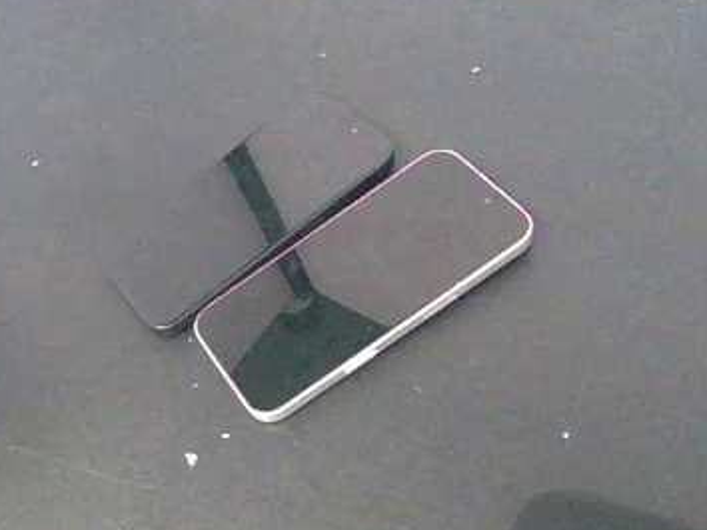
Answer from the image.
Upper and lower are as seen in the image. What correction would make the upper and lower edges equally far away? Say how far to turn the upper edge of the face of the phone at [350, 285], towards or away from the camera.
turn it 36° towards the camera
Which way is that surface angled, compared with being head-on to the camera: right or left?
left
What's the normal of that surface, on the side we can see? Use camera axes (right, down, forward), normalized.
x=-0.19, y=-0.60, z=-0.78
